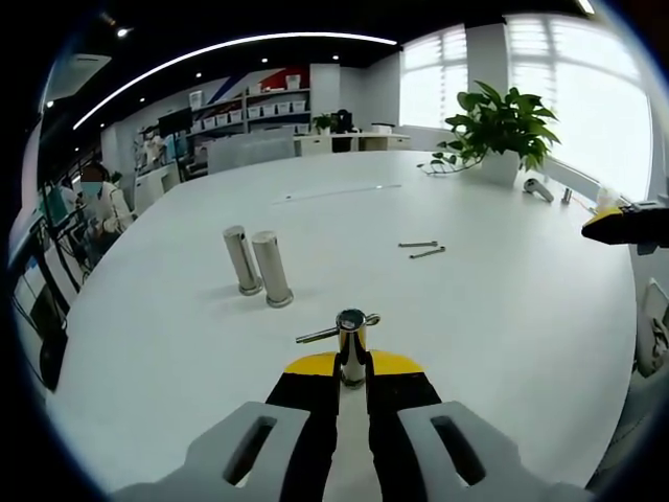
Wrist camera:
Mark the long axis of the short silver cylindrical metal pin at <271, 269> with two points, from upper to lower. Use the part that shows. <261, 231> and <282, 307>
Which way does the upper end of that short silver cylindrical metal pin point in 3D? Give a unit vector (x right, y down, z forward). x=-0.06, y=-0.85, z=-0.53
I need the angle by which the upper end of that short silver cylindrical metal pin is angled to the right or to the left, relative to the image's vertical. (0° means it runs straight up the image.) To the left by 15°.
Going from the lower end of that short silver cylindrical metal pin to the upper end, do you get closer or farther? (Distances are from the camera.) Closer.
